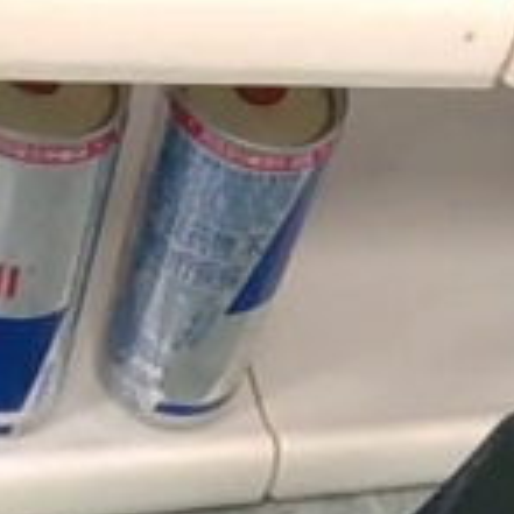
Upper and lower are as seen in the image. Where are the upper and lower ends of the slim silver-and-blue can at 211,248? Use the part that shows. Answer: 277,61 and 149,421
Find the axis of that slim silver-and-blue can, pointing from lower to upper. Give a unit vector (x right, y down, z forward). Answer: x=0.28, y=-0.66, z=-0.70
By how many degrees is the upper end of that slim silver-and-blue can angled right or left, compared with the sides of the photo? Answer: right by 20°
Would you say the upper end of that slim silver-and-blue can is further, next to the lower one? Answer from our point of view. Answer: no
